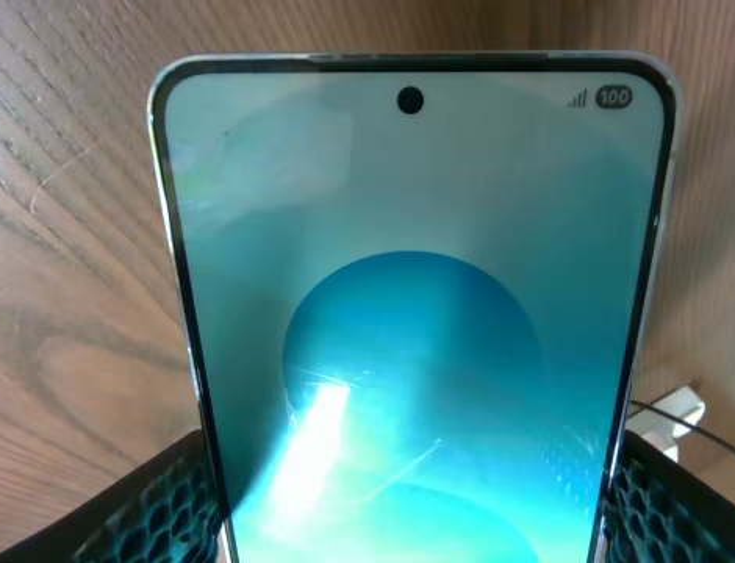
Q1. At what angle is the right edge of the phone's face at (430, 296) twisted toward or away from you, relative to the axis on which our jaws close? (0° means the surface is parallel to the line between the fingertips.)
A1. toward by 3 deg

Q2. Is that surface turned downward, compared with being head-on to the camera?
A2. yes

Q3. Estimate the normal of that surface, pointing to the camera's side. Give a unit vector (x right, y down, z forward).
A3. x=-0.12, y=0.35, z=-0.93

